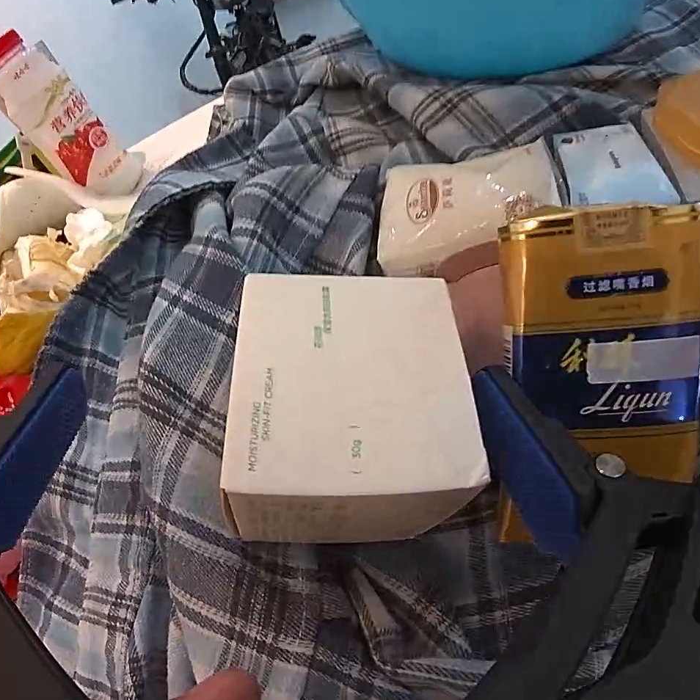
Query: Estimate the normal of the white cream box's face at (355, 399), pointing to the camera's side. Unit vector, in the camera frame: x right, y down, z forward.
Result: [0.13, -0.54, -0.83]
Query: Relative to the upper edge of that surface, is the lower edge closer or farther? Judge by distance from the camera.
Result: closer
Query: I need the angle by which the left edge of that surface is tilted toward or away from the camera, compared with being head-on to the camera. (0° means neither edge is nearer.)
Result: toward by 10°
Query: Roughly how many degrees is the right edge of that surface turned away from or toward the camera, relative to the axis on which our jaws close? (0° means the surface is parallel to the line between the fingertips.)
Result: toward by 1°
